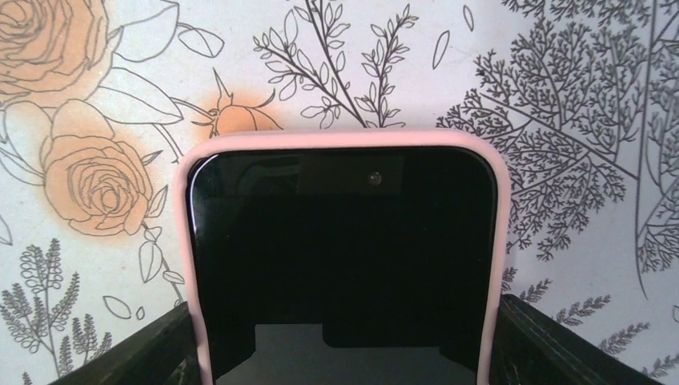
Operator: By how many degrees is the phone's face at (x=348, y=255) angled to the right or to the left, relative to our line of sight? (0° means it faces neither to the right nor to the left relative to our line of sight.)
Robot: 3 deg right
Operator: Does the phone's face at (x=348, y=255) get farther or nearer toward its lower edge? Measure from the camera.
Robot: farther
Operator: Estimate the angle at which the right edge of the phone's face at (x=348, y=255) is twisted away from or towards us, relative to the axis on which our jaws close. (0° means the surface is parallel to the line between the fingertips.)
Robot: 3 deg away
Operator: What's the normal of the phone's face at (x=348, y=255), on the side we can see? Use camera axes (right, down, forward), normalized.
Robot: [0.02, 0.25, -0.97]
